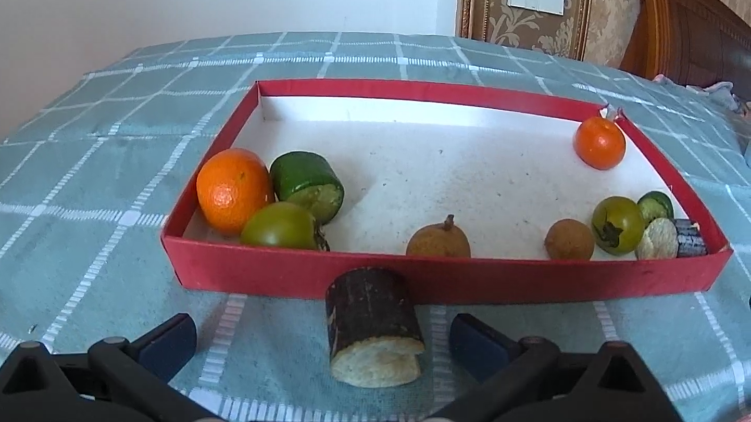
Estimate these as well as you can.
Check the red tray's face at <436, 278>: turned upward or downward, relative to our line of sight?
Down
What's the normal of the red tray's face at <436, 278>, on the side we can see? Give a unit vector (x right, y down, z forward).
x=0.00, y=0.71, z=-0.70
